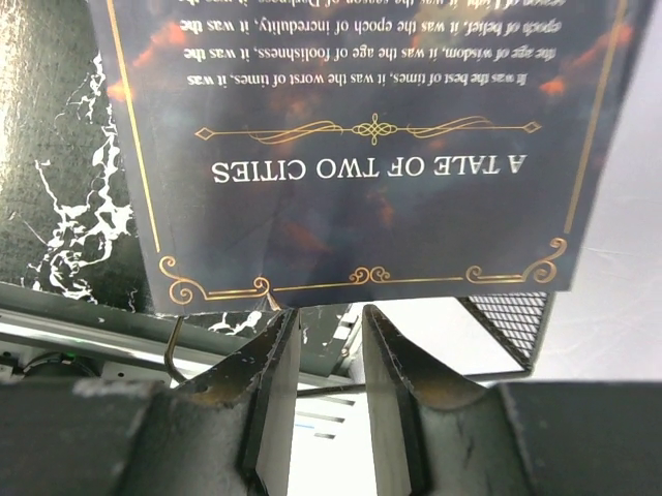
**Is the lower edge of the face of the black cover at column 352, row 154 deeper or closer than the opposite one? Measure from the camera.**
deeper

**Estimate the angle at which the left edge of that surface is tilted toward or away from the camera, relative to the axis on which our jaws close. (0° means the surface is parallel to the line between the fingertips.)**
toward by 6 degrees

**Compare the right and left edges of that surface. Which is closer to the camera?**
left

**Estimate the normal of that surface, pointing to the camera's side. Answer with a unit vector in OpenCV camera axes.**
(0.09, 0.38, -0.92)

